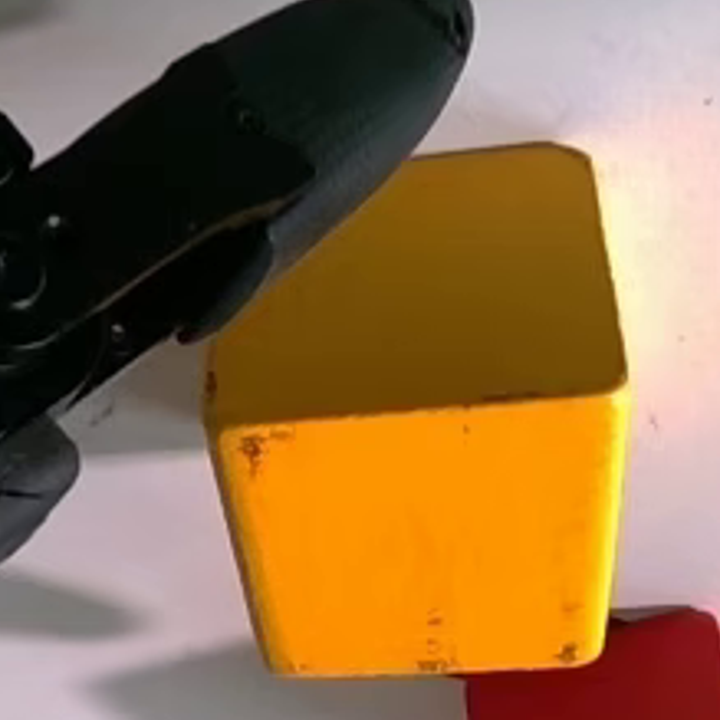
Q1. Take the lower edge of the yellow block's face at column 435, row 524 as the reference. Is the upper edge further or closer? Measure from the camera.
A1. Closer.

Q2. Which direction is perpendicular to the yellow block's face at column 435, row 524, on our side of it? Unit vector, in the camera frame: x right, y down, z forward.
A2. [-0.02, 0.62, -0.79]

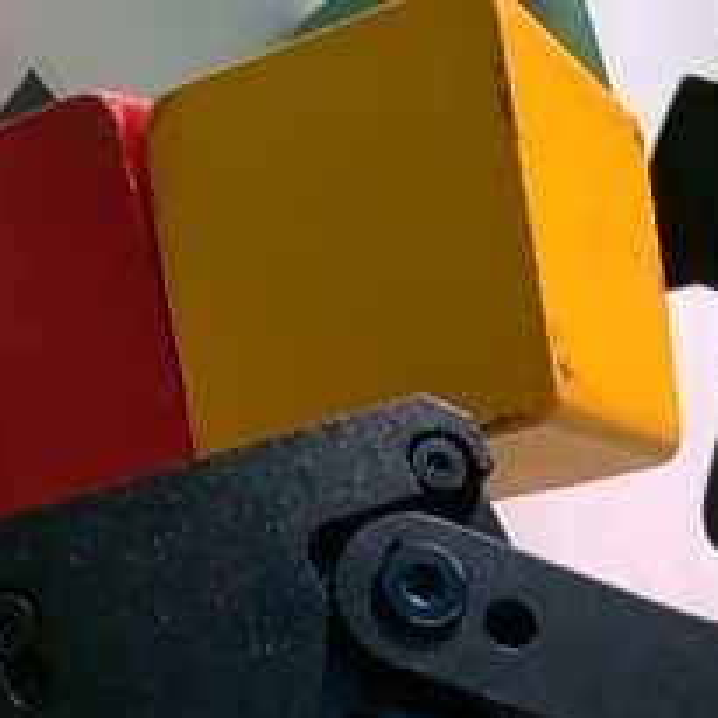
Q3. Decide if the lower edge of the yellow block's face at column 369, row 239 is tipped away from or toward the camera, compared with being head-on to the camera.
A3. Toward the camera.

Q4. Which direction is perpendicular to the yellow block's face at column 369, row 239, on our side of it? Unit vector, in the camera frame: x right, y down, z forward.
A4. [-0.48, -0.14, -0.87]

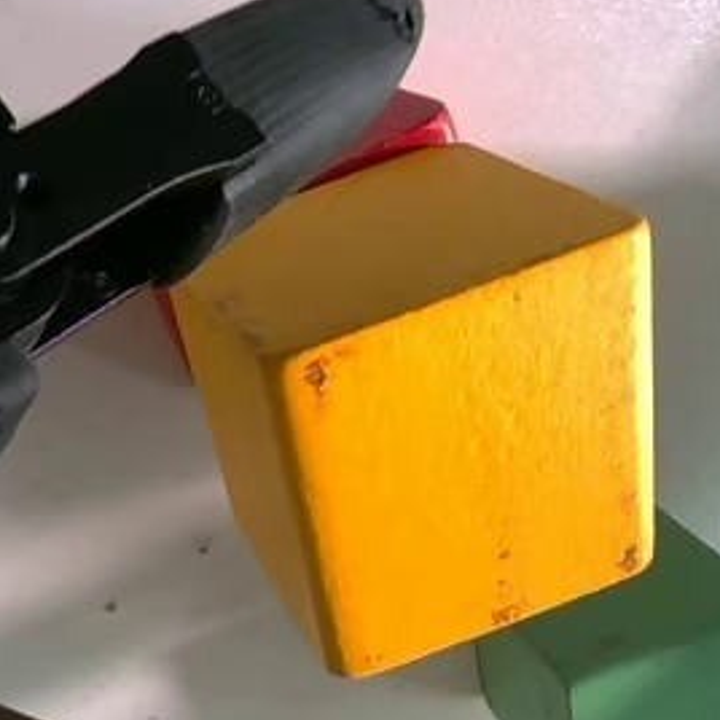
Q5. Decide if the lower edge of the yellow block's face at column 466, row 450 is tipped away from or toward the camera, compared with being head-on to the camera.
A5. Away from the camera.

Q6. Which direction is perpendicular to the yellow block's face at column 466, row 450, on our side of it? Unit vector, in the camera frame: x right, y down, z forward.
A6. [0.40, 0.33, -0.86]

